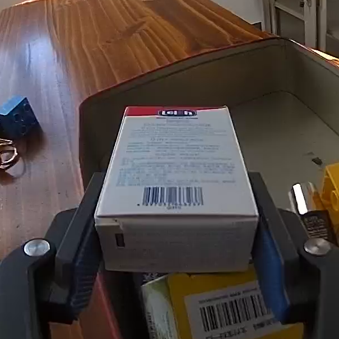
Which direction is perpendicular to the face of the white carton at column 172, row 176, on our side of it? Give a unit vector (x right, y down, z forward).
(-0.01, -0.76, -0.65)

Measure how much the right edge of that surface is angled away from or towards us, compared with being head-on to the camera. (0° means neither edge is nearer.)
towards us by 1 degree

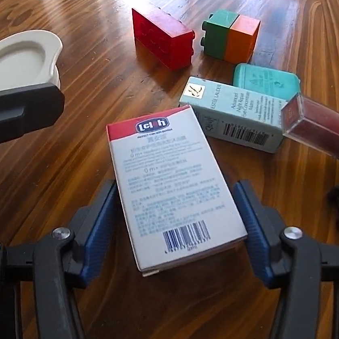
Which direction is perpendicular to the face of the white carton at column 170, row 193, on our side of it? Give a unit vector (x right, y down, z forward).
(-0.05, -0.46, -0.89)

